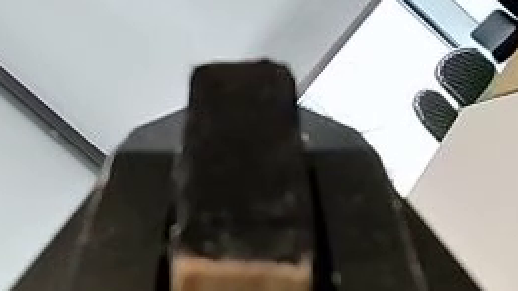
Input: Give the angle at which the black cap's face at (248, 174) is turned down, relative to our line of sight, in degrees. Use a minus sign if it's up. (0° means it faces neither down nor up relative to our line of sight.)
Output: -44
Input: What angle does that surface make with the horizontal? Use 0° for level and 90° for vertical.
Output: 54 degrees
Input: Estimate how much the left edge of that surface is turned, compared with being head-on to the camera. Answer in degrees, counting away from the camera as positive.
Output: 1
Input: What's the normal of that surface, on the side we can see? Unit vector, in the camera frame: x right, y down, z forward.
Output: [0.00, -0.73, -0.68]
